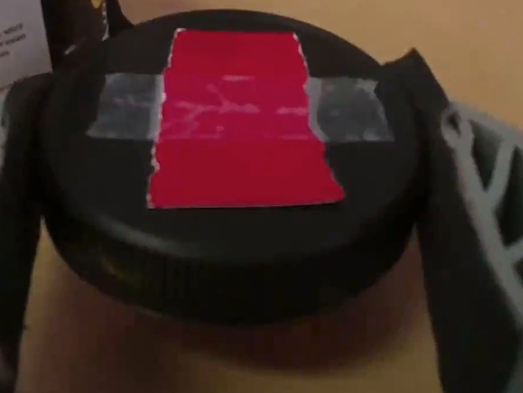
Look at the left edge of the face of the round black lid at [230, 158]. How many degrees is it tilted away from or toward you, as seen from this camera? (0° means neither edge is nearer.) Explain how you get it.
Normal (right, down, forward): [0.06, -0.64, -0.77]
Result: 3 deg toward me

